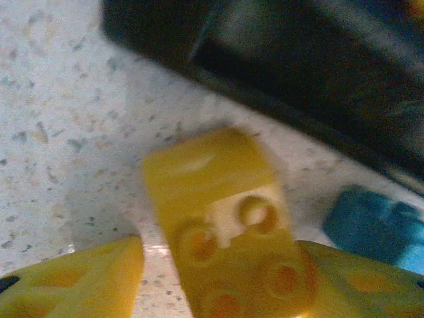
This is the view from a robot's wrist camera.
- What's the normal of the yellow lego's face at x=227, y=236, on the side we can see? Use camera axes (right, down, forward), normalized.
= (0.09, 0.09, -0.99)
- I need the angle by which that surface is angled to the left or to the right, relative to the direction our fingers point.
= 7 degrees right
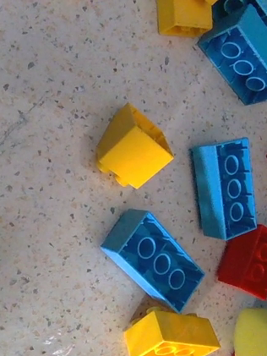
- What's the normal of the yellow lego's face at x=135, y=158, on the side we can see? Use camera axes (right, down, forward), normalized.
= (0.11, 0.56, -0.82)
